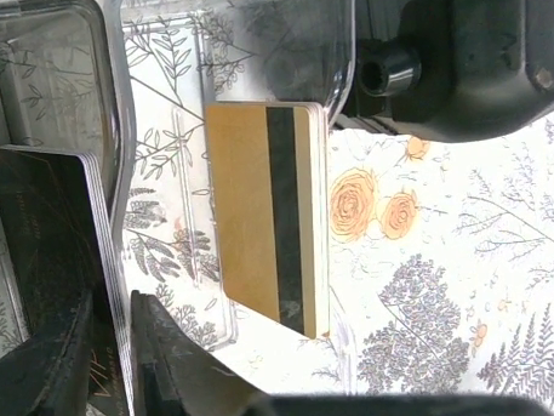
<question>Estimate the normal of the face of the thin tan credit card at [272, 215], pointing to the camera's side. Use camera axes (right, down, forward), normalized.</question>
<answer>[-0.76, 0.21, -0.62]</answer>
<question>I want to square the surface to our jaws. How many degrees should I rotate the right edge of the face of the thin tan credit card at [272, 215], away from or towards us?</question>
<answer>turn it away from us by 64 degrees</answer>
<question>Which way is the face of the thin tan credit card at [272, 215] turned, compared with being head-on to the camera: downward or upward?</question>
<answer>down</answer>
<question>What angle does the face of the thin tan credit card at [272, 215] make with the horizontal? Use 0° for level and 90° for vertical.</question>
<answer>88 degrees</answer>
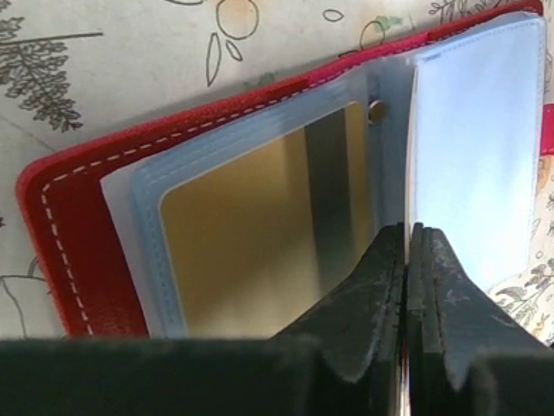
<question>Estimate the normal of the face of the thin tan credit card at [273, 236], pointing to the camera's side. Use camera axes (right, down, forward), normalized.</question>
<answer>[0.63, 0.32, -0.70]</answer>
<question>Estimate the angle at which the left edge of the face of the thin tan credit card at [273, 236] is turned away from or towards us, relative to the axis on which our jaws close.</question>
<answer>towards by 51 degrees</answer>
